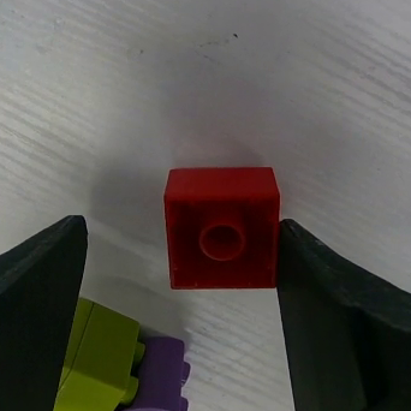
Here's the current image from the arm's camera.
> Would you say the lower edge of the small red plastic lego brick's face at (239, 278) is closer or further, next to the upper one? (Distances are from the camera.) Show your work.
Normal (right, down, forward): x=-0.05, y=0.45, z=-0.89
Result: further
